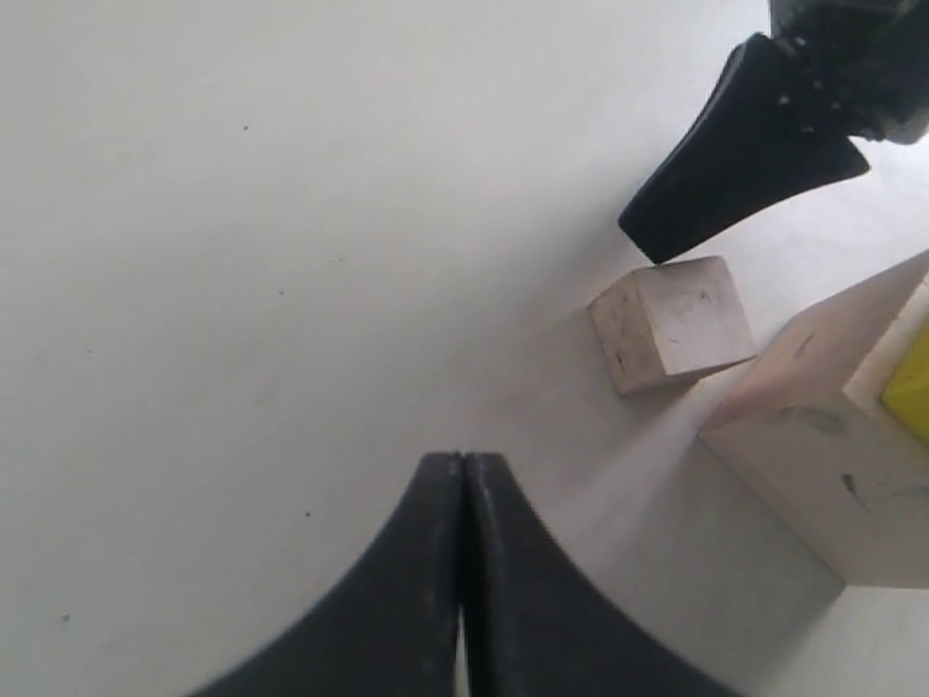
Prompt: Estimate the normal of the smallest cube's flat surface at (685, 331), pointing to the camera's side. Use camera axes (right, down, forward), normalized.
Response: x=0.21, y=-0.39, z=-0.90

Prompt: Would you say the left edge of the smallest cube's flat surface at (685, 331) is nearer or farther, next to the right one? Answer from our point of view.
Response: nearer

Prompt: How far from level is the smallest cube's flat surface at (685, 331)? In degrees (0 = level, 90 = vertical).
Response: 7°

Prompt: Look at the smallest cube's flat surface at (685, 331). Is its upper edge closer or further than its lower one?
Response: further

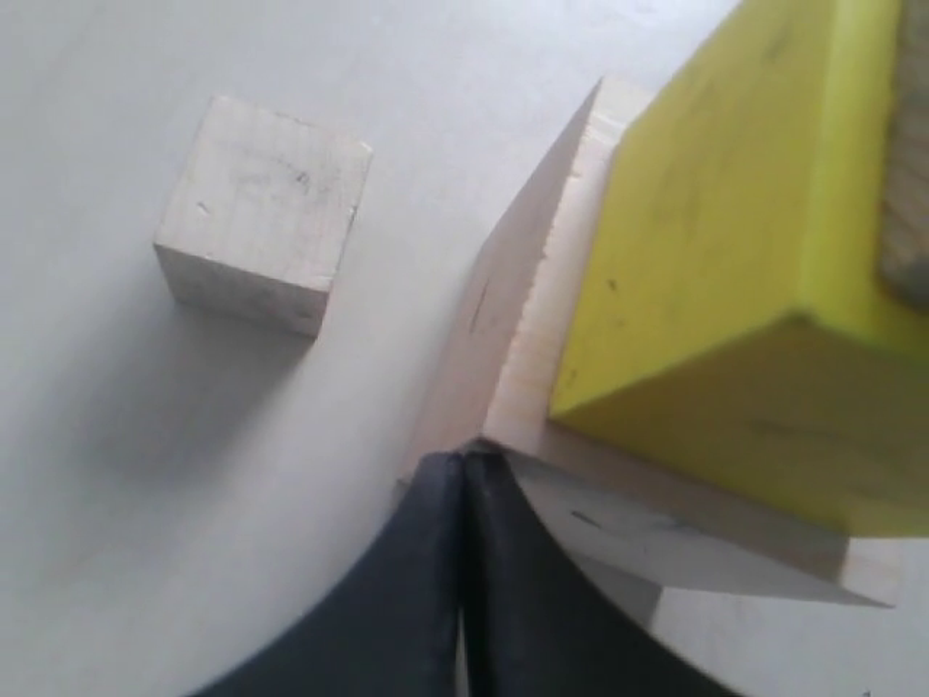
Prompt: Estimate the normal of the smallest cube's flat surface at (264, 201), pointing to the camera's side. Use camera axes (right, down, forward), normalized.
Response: x=0.25, y=-0.25, z=-0.94

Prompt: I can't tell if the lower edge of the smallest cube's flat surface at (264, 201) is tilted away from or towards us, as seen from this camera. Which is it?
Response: towards

